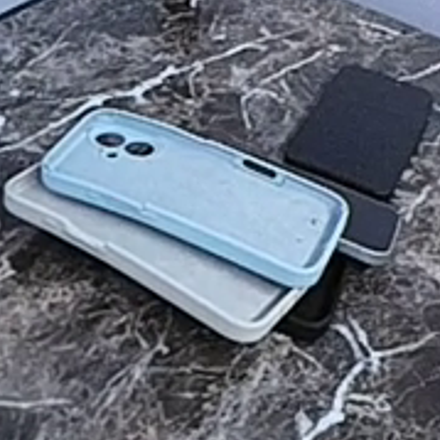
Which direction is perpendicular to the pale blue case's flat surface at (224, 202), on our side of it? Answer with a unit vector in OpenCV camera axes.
(0.14, -0.79, -0.59)
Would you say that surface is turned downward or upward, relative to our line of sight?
Up.
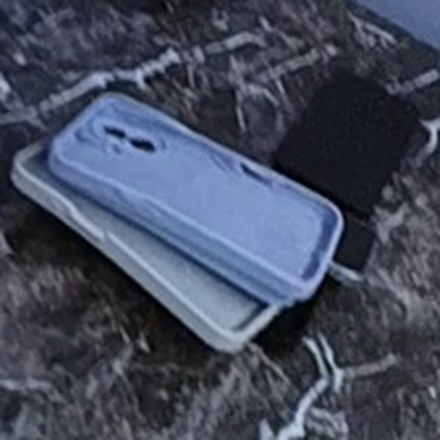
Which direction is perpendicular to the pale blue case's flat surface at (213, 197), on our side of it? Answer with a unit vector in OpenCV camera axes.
(0.31, -0.74, -0.60)
